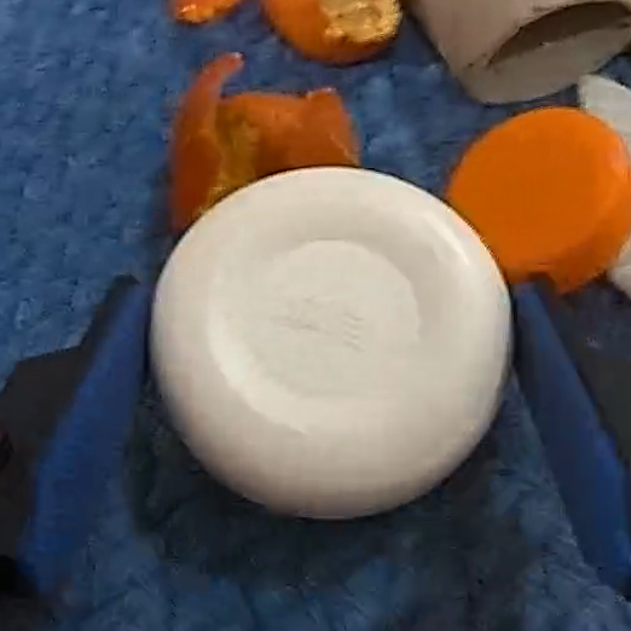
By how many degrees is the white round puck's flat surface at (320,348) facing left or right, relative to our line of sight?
Right by 3 degrees
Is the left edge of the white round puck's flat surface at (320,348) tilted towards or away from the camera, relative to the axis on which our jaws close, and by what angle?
Towards by 3 degrees
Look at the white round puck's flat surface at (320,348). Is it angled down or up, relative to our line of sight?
Up
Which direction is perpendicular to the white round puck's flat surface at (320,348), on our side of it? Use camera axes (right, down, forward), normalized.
x=0.04, y=-0.35, z=-0.94
